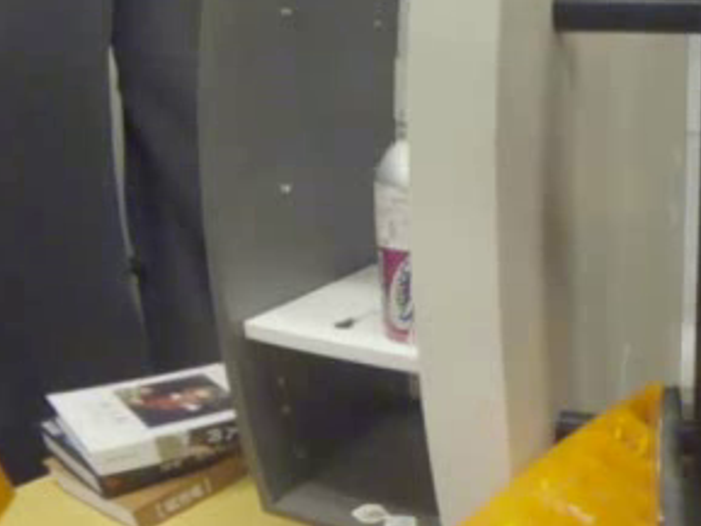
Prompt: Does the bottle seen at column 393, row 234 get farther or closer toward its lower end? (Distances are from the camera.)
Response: farther

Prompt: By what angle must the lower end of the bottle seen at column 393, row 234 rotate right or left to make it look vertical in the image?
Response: turn it left by 2 degrees

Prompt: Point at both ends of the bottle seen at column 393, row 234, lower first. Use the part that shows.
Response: column 400, row 340 and column 390, row 127

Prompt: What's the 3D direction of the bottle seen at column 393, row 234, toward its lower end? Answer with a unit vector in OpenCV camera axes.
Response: x=0.04, y=0.96, z=0.29

